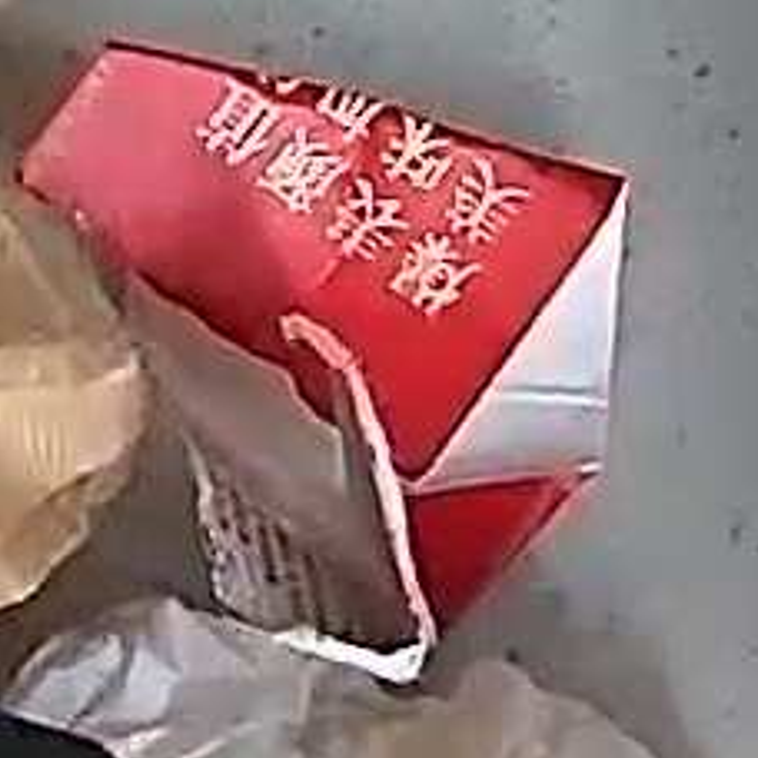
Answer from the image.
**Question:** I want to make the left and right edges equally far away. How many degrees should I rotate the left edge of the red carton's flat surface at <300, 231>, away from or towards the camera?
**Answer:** turn it away from the camera by 11°

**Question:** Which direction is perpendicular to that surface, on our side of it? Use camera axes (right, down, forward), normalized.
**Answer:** [0.22, 0.17, -0.96]

